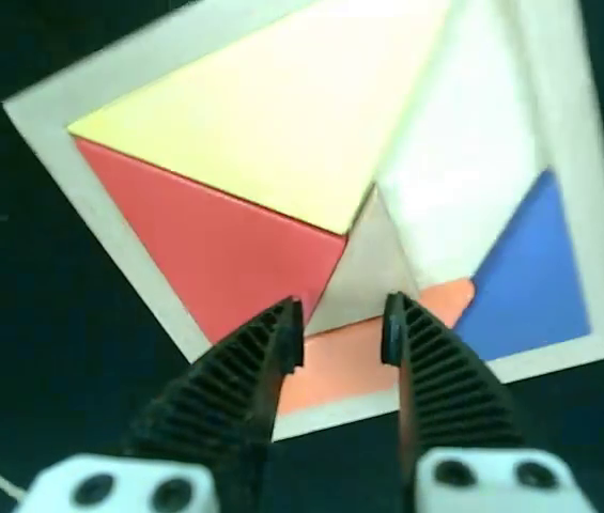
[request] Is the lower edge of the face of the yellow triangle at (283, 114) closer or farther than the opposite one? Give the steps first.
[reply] Normal (right, down, forward): (-0.08, 0.52, -0.85)
Result: Farther
